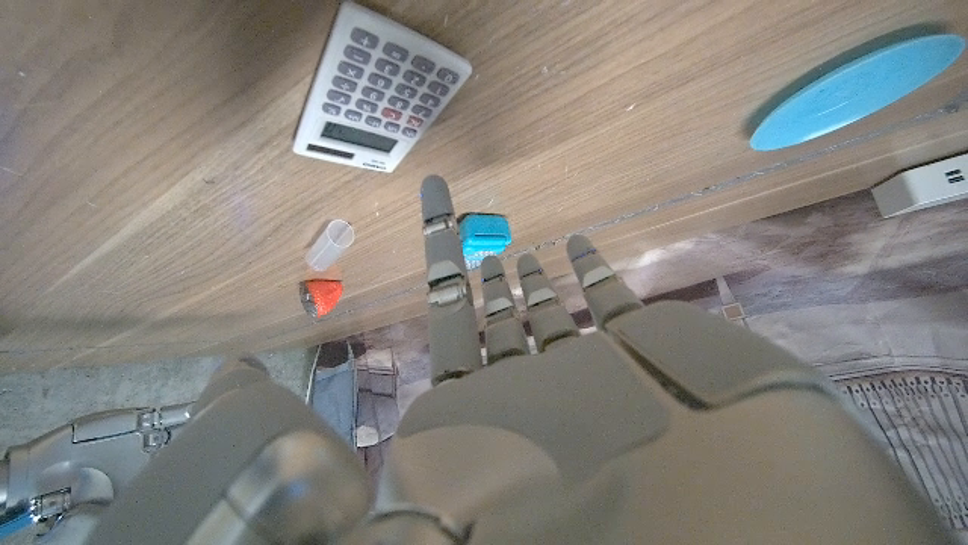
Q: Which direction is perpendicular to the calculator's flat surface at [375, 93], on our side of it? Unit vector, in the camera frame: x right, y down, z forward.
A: [0.16, 0.96, -0.23]
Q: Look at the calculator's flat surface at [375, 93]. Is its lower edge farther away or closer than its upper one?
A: Farther away
